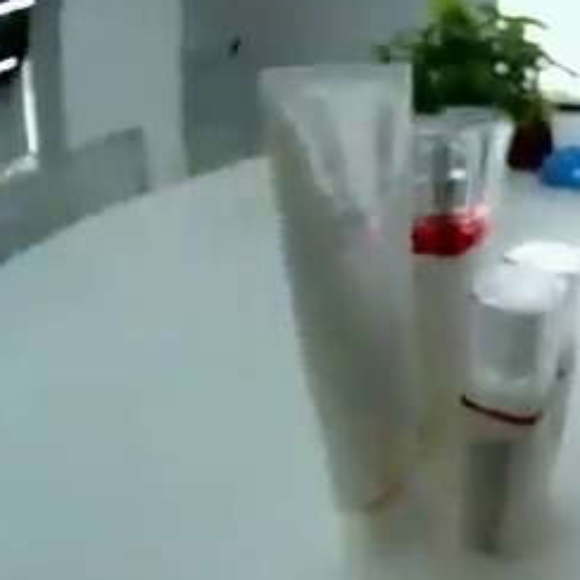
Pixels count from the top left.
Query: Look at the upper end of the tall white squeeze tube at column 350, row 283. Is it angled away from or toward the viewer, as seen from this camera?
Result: toward
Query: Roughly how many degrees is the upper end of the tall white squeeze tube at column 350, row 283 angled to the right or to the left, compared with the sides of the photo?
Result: left by 5°
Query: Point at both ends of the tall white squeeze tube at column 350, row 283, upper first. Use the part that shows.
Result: column 338, row 60 and column 379, row 509
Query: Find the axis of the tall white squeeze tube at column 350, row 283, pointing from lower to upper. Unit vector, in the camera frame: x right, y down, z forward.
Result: [-0.16, -0.92, -0.35]
